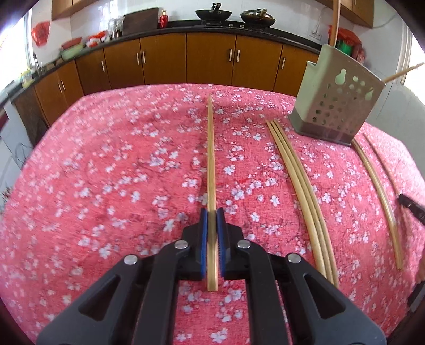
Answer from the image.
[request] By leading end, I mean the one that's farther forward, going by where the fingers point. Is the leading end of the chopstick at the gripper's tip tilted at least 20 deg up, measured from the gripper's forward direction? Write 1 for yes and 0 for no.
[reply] 1
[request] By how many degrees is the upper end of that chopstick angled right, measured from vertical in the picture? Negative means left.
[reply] -1
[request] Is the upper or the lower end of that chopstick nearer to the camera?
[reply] lower
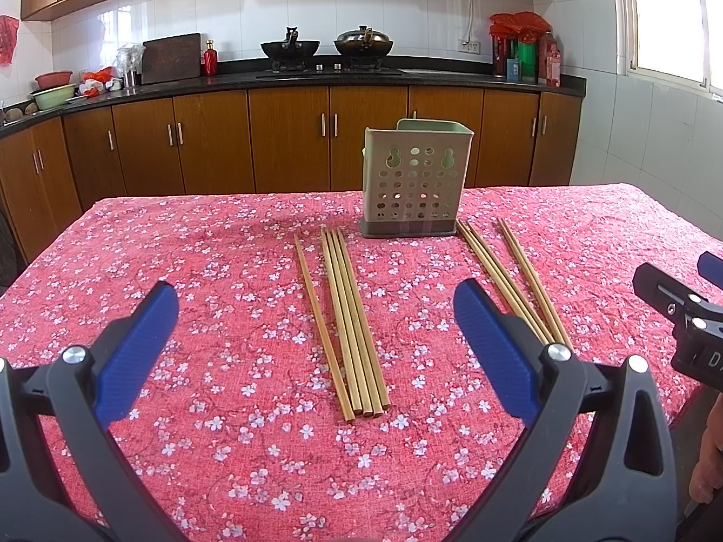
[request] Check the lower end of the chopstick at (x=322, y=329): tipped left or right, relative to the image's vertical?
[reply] right
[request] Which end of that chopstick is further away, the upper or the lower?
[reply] upper
